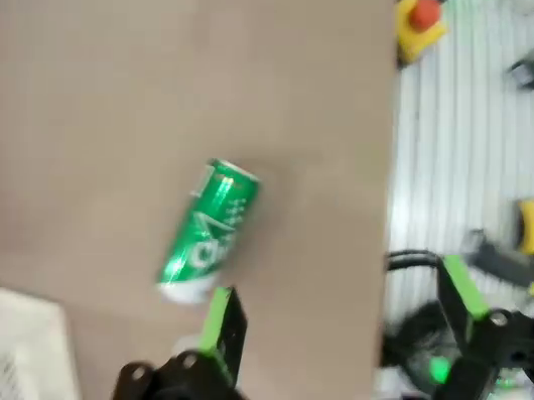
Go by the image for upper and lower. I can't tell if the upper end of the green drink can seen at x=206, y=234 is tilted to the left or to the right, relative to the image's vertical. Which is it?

right

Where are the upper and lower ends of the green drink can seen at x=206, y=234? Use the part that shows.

x=235, y=166 and x=178, y=303

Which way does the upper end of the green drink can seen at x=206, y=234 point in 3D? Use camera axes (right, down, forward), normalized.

(0.41, -0.91, -0.03)

